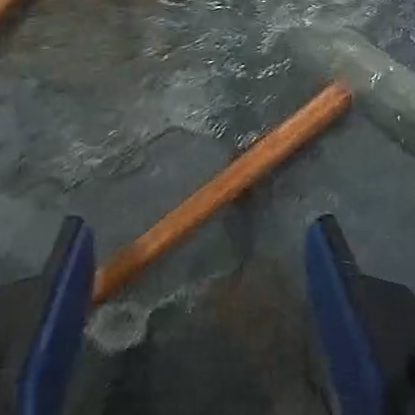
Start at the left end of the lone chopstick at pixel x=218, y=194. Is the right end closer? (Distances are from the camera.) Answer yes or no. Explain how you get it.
Ends: right x=348, y=89; left x=85, y=294
Axis, left to right (right, down, forward): x=0.77, y=-0.60, z=0.21
Result: no
